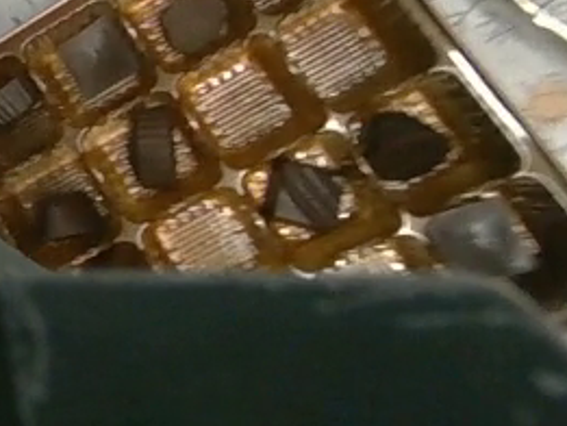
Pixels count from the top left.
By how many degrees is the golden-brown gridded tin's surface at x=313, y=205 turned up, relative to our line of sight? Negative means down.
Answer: -3
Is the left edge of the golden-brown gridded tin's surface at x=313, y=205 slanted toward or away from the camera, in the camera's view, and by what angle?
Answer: Toward by 7°
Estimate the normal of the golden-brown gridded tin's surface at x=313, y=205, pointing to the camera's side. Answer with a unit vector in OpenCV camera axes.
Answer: [0.10, 0.06, -0.99]
